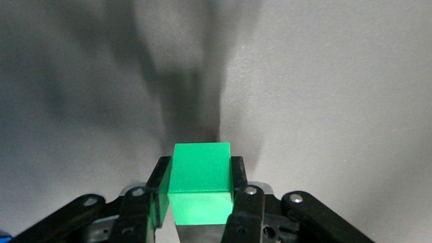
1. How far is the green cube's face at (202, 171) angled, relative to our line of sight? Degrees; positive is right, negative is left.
-2
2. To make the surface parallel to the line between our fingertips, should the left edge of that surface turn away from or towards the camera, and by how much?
Turn it away from the camera by 1°.
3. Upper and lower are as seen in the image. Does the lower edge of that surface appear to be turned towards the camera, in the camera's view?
Yes.
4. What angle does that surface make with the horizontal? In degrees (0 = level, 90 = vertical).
90°.
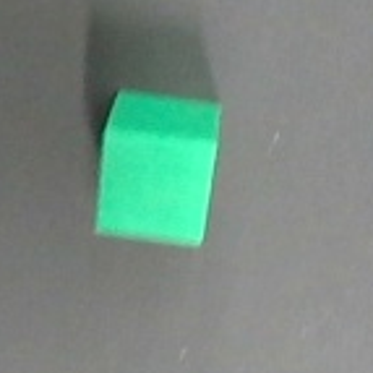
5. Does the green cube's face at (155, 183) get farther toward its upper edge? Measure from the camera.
No.
